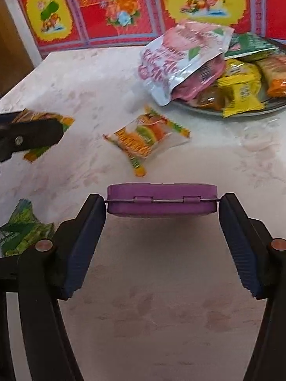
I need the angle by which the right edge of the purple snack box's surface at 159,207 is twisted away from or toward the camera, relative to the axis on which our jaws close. away from the camera by 1 deg
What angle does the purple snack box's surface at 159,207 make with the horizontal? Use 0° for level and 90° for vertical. 32 deg
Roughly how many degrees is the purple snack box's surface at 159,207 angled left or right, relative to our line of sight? 0 deg
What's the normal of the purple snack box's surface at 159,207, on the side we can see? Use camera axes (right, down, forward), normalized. x=-0.07, y=-0.02, z=-1.00
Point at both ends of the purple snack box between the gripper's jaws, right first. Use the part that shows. 217,197 and 107,201
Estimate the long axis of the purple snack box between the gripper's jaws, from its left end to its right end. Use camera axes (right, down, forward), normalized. x=1.00, y=-0.03, z=-0.08
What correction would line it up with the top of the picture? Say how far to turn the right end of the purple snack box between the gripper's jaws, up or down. turn it down by 2 deg
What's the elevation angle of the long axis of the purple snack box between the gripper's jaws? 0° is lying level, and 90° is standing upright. 10 deg
